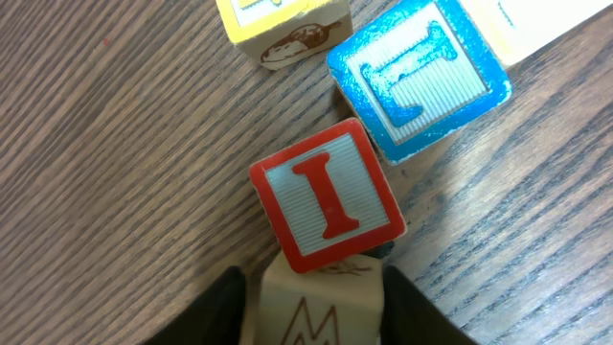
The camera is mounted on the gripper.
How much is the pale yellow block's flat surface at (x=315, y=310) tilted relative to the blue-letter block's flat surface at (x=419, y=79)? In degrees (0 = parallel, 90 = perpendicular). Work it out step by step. Normal (right, down, forward): [-0.12, 0.03, -0.99]
Other normal: [-0.19, 0.08, -0.98]
Result: 5 degrees.
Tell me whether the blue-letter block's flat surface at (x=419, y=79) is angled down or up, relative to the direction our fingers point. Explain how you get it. Normal (right, down, forward): [-0.19, 0.08, -0.98]
Fingers: [0.01, -0.44, 0.90]
Result: Up.
